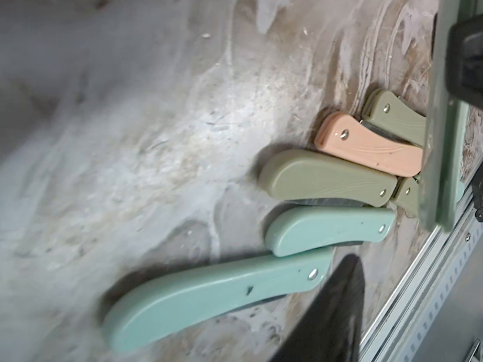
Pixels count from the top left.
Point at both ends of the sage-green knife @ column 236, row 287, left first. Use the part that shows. column 102, row 324 and column 334, row 260
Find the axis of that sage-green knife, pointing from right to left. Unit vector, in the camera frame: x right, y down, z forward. x=-0.84, y=-0.07, z=-0.53
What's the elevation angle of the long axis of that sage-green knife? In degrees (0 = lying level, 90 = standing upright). 1°.
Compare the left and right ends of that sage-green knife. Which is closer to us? Left.
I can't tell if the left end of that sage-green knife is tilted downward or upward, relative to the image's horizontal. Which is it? Down.
